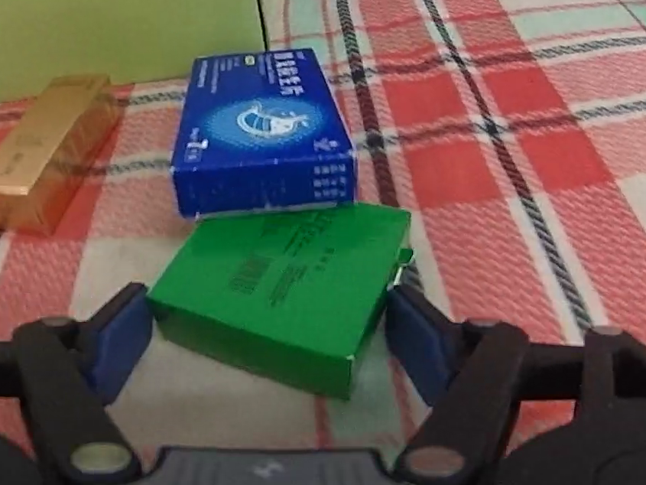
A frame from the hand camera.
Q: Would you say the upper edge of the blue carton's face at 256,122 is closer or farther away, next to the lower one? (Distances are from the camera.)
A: Farther away.
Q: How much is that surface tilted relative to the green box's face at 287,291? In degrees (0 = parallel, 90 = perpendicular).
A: 2 degrees.
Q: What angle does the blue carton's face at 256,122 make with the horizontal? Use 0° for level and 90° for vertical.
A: 8 degrees.
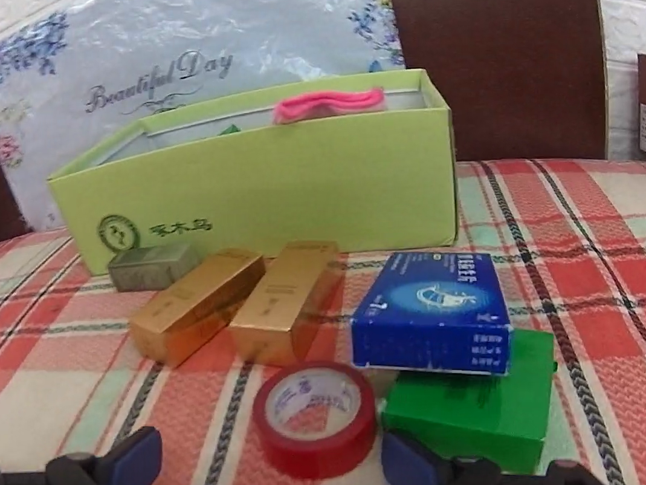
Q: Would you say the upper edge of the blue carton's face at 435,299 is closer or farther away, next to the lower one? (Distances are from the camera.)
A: Farther away.
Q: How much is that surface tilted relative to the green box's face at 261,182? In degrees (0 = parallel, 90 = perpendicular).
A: 78 degrees.
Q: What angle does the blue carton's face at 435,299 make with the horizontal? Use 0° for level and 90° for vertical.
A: 10 degrees.
